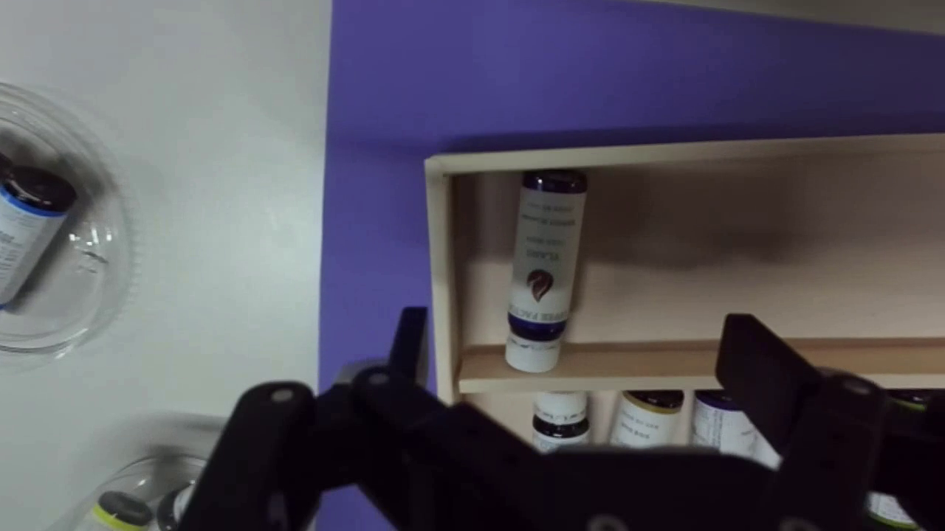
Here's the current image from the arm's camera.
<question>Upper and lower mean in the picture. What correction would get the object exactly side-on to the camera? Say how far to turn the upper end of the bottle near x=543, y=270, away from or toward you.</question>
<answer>turn it away from me by 19 deg</answer>
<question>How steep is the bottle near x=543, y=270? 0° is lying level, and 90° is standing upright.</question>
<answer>3 deg</answer>
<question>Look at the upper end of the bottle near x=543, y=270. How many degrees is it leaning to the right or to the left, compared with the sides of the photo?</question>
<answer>to the right by 7 deg</answer>
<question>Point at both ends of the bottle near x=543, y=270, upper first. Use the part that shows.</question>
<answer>x=555, y=168 and x=531, y=372</answer>
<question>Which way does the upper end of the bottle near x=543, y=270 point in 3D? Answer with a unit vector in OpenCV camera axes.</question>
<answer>(0.07, -0.95, -0.31)</answer>
